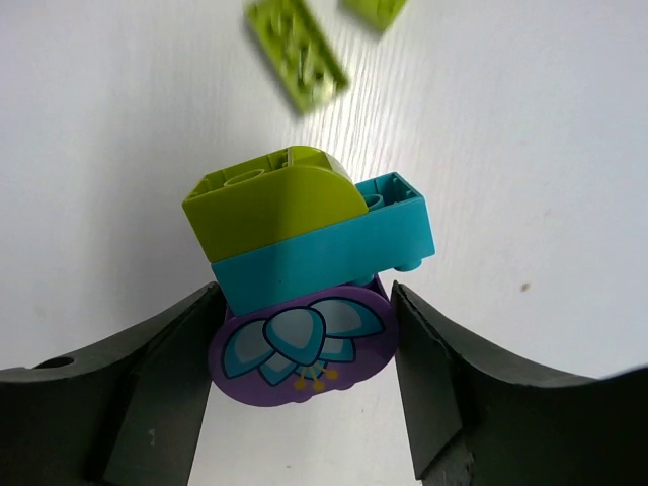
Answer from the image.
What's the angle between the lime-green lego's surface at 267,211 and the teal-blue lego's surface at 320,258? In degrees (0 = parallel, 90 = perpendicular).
1°.
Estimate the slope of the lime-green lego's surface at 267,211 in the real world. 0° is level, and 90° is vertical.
11°.
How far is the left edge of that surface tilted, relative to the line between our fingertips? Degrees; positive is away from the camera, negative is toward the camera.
-4
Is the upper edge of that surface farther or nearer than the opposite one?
Nearer.
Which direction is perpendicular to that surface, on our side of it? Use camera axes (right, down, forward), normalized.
(0.07, 0.37, -0.93)
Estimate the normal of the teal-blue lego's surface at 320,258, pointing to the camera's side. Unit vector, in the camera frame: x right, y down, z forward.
(0.08, 0.36, -0.93)
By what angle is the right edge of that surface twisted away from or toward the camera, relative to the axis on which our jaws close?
5° away.
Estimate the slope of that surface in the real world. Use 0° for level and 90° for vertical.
10°.
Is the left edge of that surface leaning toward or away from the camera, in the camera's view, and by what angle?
5° toward.
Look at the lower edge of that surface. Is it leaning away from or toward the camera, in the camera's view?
Away.
